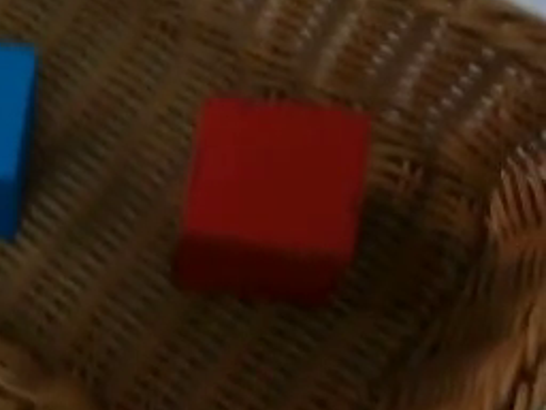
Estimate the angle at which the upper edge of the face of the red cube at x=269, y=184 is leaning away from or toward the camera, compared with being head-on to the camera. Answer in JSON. {"direction": "away", "degrees": 24}
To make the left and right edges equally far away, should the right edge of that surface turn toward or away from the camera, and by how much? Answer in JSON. {"turn": "toward", "degrees": 7}
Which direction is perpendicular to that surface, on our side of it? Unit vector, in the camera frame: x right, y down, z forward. [0.11, -0.39, -0.92]
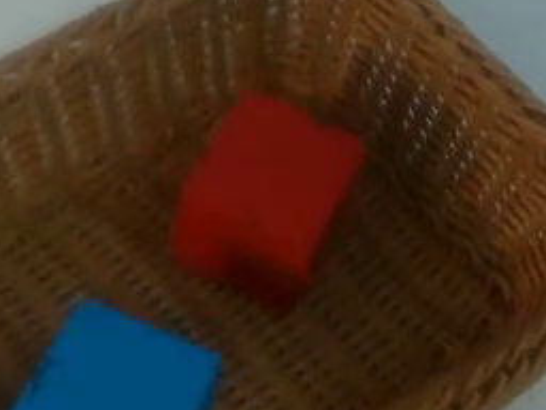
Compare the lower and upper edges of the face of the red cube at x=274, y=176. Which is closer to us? the lower edge
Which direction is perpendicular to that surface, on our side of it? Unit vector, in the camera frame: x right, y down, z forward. [0.13, -0.53, -0.84]
